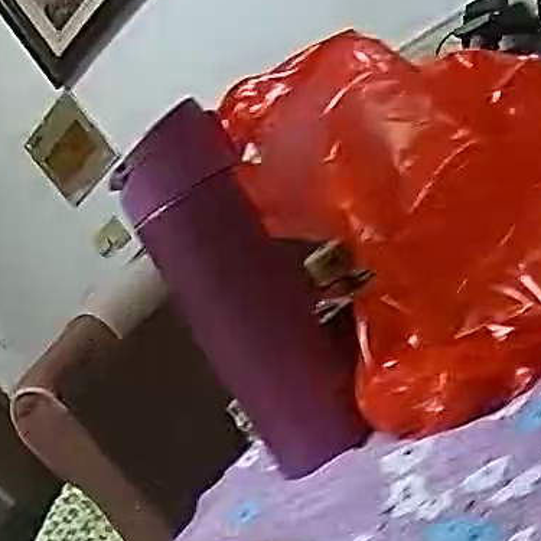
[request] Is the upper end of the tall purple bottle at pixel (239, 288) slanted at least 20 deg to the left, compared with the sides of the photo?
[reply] Yes.
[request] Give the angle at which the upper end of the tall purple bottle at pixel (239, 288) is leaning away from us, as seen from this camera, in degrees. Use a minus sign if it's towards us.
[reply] -1
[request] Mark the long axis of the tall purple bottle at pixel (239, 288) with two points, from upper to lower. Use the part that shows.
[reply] (150, 118) and (336, 457)
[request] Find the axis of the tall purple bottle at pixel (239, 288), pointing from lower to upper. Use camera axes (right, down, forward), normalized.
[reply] (-0.49, -0.87, -0.03)
